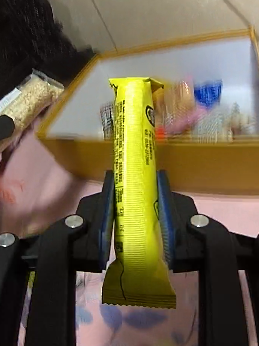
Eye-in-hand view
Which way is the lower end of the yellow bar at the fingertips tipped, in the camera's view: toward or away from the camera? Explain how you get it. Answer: Ends: lower (x=138, y=310); upper (x=133, y=77)
Axis, upper to lower (right, down, forward): [0.01, 0.93, -0.37]
Result: Toward.
